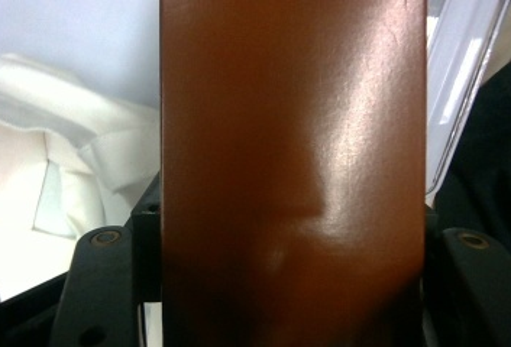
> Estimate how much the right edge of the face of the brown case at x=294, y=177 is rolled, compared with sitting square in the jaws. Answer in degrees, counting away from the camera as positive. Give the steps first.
Normal (right, down, forward): x=0.02, y=0.05, z=-1.00
Line between the fingertips: x=1.00, y=0.00, z=0.05
Result: -1
